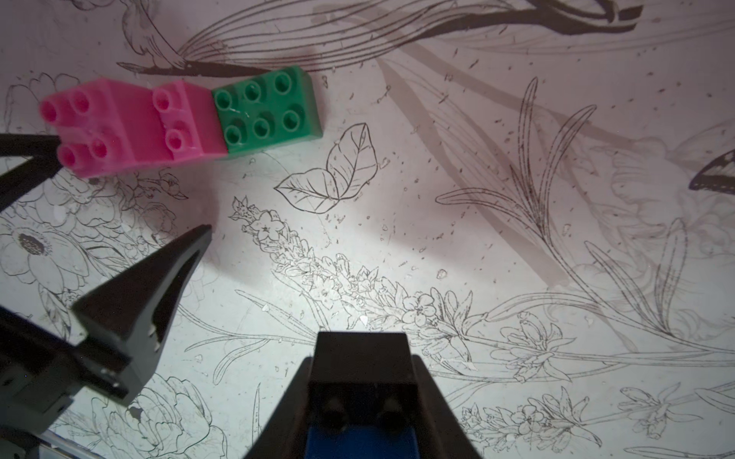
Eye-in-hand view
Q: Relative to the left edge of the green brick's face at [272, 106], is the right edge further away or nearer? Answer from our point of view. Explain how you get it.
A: Normal (right, down, forward): (-0.12, 0.26, -0.96)
Result: nearer
